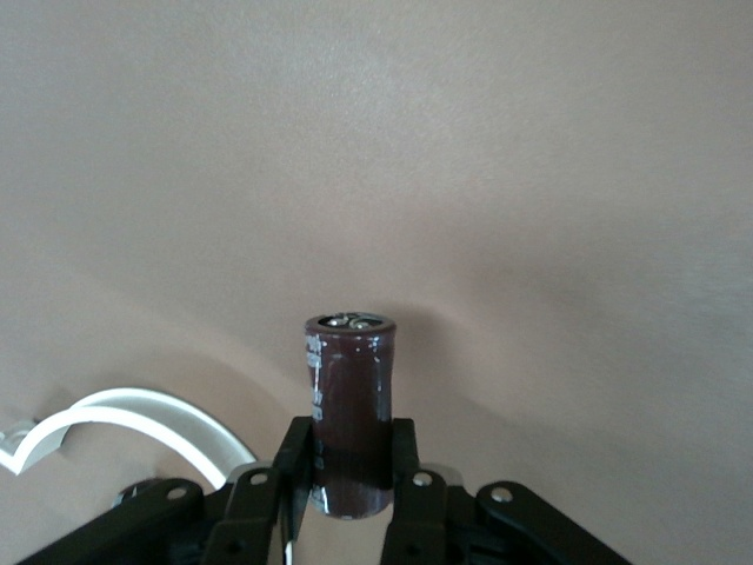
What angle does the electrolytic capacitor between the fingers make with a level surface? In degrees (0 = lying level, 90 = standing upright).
5°
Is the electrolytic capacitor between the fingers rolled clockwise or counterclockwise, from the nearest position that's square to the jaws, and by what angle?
0°
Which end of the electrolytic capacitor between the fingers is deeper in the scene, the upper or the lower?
lower
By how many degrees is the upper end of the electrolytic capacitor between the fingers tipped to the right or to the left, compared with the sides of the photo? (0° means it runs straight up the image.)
2° left
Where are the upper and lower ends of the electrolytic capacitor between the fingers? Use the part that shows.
(347, 312) and (354, 519)
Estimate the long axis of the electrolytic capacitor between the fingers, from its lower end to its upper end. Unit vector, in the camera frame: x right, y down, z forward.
x=-0.02, y=-0.99, z=-0.12
